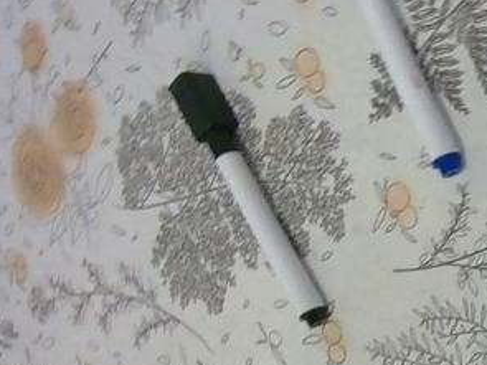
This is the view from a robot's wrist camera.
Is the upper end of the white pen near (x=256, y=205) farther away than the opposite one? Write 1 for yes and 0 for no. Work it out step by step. Ends: upper (x=183, y=72); lower (x=321, y=324)
Axis, lower to upper (right, down, forward): (-0.38, -0.82, 0.42)
Result: 1
